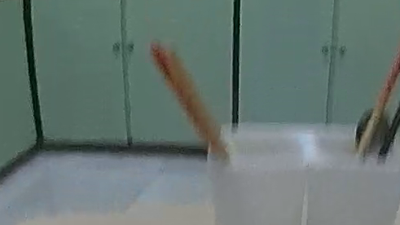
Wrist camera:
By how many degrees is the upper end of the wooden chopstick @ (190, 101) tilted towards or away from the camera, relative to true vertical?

towards the camera by 19°

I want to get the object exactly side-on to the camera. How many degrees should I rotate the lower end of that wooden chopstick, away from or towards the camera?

turn it towards the camera by 30°

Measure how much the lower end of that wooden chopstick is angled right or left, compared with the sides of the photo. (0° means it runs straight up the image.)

right by 30°

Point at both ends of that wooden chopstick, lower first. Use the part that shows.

(226, 161) and (156, 41)

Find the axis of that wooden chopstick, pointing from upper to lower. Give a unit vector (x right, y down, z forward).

(0.43, 0.74, 0.52)

